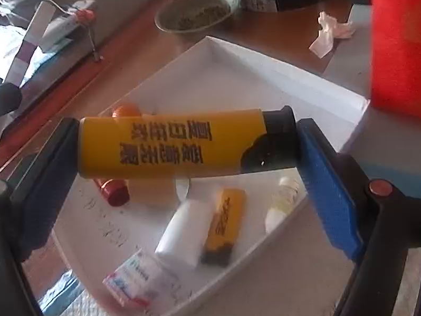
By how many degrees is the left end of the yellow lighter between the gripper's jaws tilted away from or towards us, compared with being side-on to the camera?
5° towards.
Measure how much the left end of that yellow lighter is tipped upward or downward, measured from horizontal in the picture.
3° down.
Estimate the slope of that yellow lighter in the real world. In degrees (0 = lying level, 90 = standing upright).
19°.
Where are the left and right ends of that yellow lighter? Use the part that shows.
(77, 149) and (298, 137)
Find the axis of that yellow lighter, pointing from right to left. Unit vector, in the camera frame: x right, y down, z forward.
x=-0.99, y=0.07, z=-0.14
